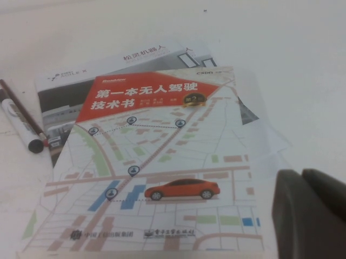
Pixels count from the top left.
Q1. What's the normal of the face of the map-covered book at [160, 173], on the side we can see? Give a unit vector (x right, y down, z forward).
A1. (-0.11, -0.77, -0.63)

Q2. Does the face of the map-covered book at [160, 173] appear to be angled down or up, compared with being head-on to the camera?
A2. Up

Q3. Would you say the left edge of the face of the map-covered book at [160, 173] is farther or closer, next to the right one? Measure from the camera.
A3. Farther

